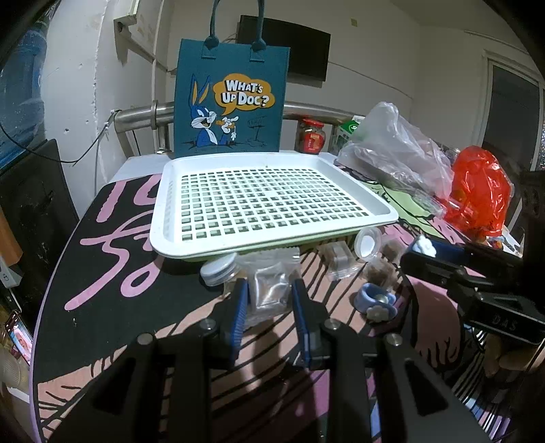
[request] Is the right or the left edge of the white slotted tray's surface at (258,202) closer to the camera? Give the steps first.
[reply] Normal (right, down, forward): (0.11, -0.82, -0.56)
Result: left
